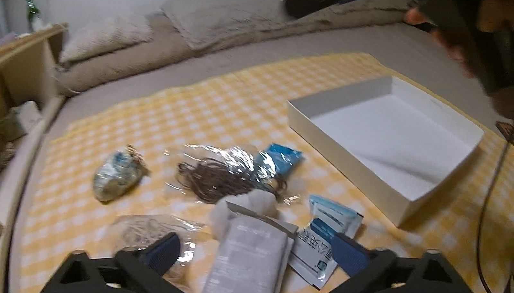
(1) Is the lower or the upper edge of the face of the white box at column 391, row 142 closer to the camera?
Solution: the lower edge
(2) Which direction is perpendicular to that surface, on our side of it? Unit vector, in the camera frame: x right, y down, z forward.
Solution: [-0.08, -0.77, -0.63]
